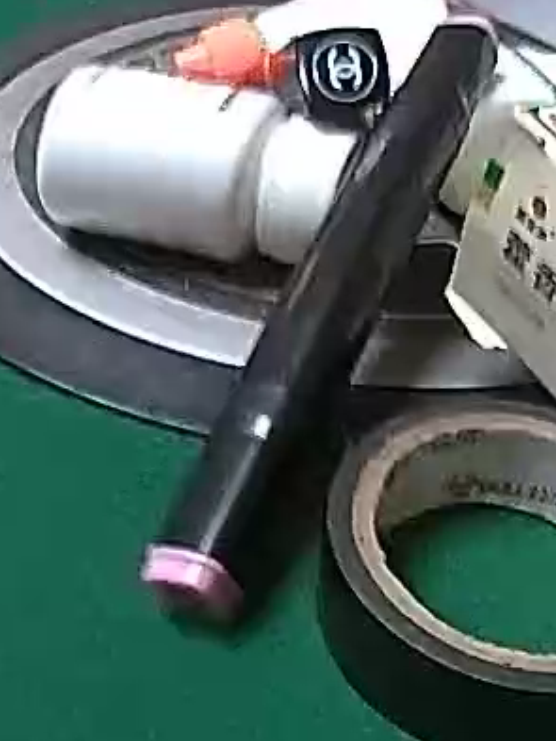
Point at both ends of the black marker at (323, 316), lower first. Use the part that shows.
(168, 610) and (482, 28)
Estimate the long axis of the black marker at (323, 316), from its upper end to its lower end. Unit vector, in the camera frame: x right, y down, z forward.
x=-0.40, y=0.76, z=-0.52
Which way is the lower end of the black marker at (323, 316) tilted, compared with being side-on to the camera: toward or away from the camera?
toward
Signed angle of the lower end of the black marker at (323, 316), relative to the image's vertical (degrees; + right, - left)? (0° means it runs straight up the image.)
-28
